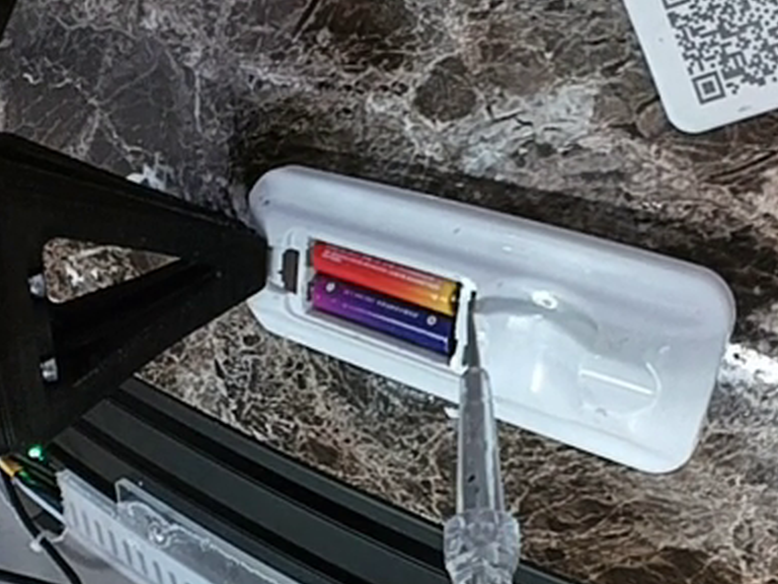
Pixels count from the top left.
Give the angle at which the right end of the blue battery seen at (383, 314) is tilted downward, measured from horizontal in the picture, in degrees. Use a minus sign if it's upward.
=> 19
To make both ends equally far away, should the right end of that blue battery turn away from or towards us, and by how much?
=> turn it away from us by 28°
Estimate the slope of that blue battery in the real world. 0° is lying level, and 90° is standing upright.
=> 2°
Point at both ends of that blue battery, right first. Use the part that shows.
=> (456, 339) and (310, 288)
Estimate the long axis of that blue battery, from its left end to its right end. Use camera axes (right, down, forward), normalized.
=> x=0.84, y=0.28, z=-0.46
